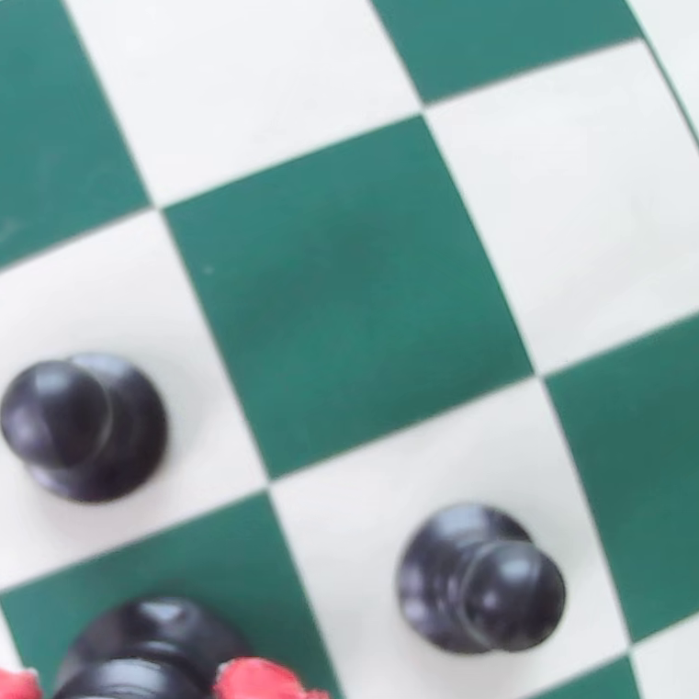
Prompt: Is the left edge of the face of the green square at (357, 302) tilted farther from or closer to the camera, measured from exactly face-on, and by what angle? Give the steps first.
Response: Normal (right, down, forward): (0.07, -0.11, -0.99)
Result: Closer by 4 degrees.

